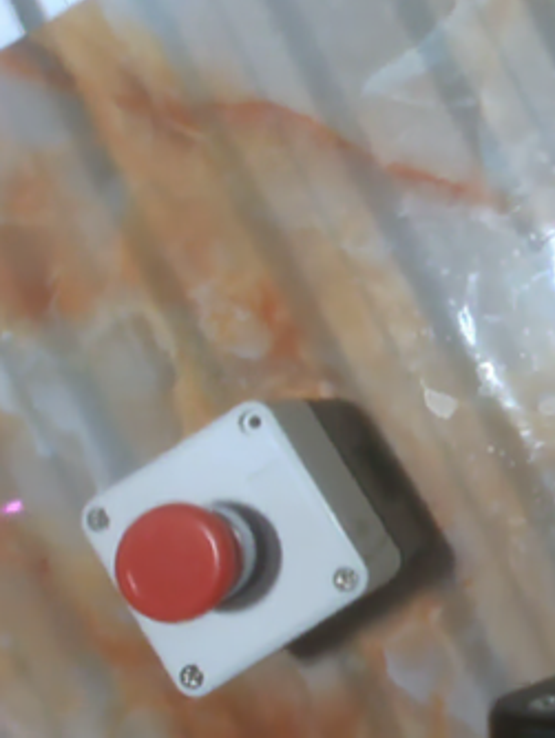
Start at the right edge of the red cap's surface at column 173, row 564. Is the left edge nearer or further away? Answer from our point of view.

further away

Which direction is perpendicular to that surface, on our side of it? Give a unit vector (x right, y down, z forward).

x=-0.41, y=-0.01, z=-0.91

